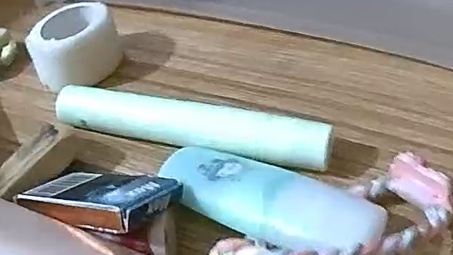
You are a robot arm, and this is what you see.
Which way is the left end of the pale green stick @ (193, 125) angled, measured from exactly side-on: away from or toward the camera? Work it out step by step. Ends: left (54, 105); right (332, 148)
Axis, right to left (right, down, forward): (-0.91, -0.15, 0.38)
Result: Away
